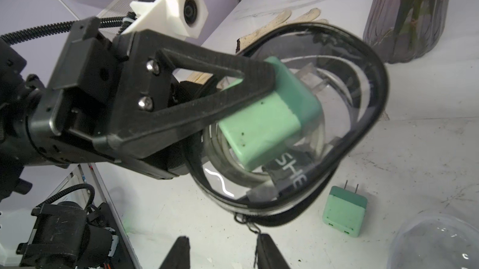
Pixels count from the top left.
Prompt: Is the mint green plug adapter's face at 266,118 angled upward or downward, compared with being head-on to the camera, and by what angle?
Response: 22 deg up.

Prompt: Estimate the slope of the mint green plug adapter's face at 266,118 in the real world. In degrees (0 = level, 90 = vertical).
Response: 20 deg.

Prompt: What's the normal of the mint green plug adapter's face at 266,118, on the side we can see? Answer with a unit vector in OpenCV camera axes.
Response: x=-0.13, y=-0.31, z=-0.94

